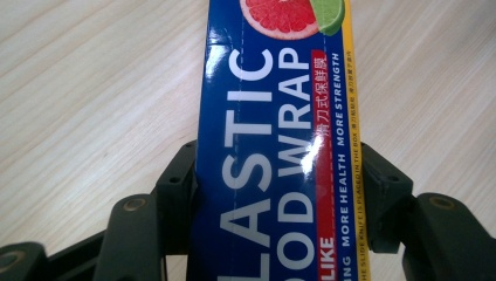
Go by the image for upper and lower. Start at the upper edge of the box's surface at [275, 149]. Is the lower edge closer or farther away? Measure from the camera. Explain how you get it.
Normal (right, down, forward): (-0.03, -0.28, -0.96)
Result: Closer.
